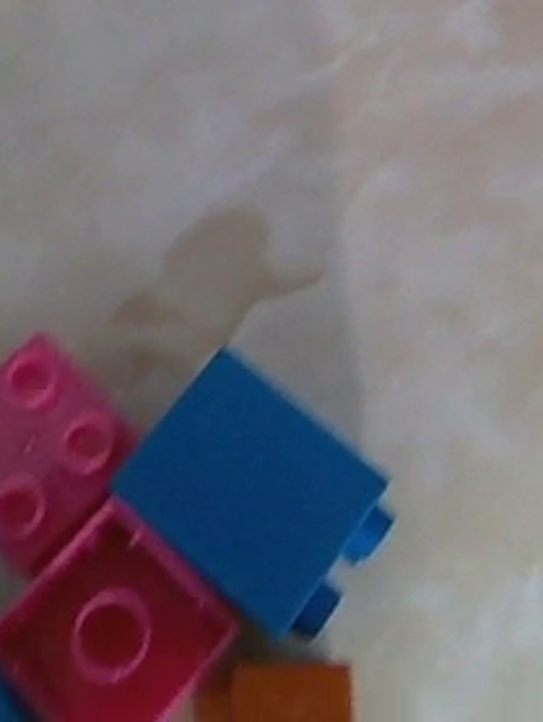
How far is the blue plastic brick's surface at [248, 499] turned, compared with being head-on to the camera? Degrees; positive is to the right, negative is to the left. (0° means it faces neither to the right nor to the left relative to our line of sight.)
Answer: 1
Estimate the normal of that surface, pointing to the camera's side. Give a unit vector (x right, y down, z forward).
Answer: x=0.04, y=-0.24, z=-0.97
